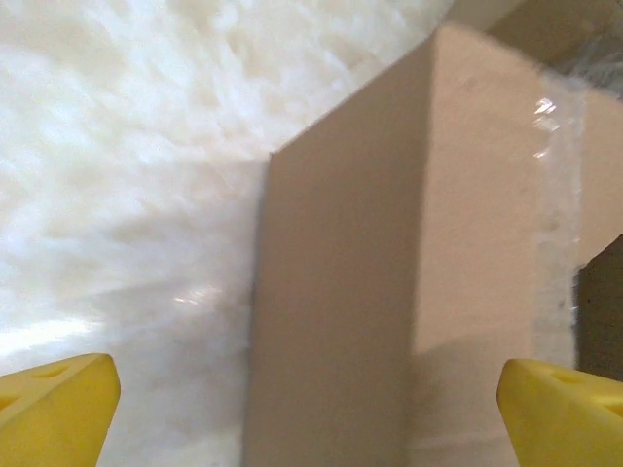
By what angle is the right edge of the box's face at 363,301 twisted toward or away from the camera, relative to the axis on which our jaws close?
toward the camera by 66°
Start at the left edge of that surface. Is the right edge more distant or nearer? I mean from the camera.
nearer
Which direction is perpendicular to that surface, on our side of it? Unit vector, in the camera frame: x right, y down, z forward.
(-0.91, -0.08, -0.42)
